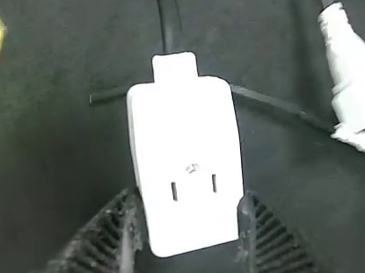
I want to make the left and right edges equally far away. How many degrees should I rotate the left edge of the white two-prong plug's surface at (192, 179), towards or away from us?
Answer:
turn it 11 degrees away from us
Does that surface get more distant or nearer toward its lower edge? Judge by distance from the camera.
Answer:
more distant
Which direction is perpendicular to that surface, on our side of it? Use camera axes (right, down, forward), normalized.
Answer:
x=0.16, y=0.09, z=-0.98
